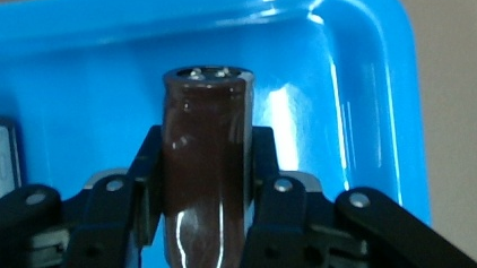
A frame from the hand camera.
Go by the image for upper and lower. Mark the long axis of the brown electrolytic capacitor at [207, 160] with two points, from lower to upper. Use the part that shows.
[203, 267] and [210, 66]

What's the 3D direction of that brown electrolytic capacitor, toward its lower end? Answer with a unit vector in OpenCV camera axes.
x=-0.03, y=0.96, z=0.27

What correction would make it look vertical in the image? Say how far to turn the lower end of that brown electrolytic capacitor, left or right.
Turn it 2 degrees right.

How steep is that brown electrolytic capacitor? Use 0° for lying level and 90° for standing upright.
6 degrees.

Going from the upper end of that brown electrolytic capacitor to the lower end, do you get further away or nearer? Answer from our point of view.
Further away.

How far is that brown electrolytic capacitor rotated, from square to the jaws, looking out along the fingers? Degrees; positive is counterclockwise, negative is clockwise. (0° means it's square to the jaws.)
-3

